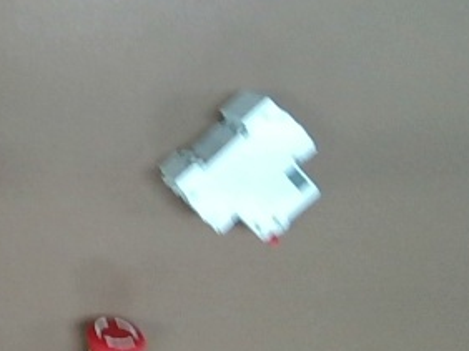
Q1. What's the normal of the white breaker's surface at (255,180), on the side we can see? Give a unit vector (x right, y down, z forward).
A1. [0.35, 0.28, -0.89]

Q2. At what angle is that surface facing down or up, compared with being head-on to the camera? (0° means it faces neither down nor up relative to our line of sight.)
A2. down by 18 degrees

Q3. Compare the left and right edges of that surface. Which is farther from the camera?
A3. right

